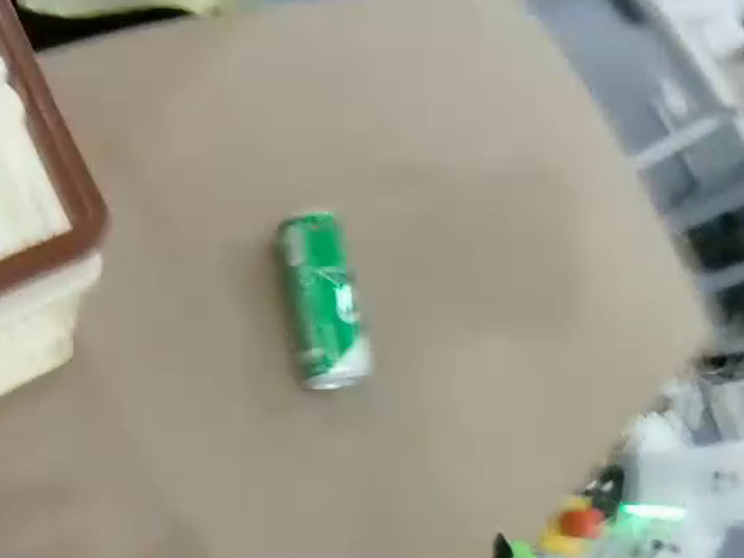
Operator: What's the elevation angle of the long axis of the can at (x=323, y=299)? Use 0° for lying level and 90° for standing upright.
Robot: 1°
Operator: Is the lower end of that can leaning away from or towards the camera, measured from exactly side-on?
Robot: towards the camera
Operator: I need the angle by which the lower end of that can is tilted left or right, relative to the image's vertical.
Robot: 10° right
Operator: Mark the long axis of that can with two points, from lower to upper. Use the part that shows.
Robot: (x=339, y=387) and (x=307, y=212)
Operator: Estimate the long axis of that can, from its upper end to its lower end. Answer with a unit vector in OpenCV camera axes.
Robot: (0.19, 0.94, -0.28)
